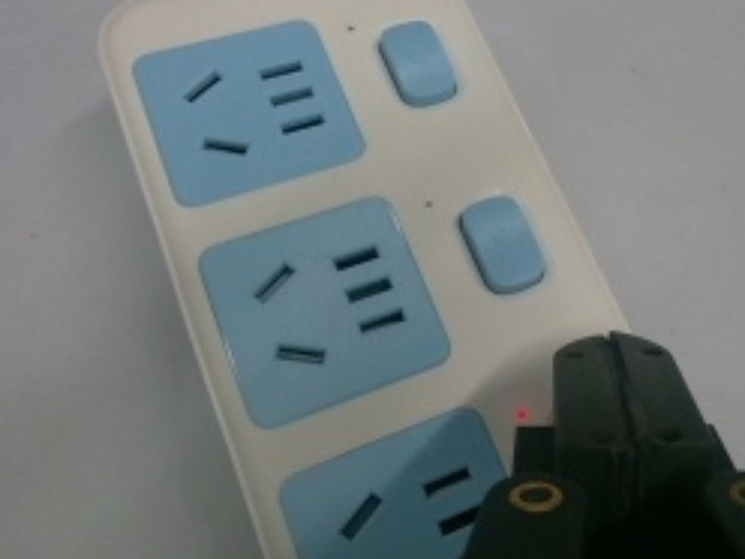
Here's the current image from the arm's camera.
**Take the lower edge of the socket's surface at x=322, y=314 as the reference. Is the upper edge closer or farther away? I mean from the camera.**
farther away

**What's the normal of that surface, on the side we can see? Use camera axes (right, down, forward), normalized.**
(-0.09, -0.37, -0.93)

